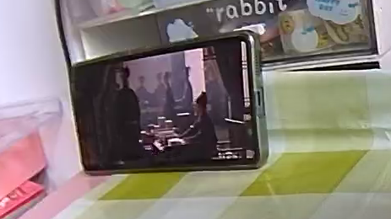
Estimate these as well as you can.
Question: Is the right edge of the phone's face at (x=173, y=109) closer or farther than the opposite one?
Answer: closer

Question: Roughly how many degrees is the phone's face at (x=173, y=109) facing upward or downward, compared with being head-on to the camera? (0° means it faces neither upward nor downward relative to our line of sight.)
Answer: down by 10°

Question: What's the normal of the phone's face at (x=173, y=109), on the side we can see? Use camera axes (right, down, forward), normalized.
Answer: (-0.63, 0.12, -0.77)

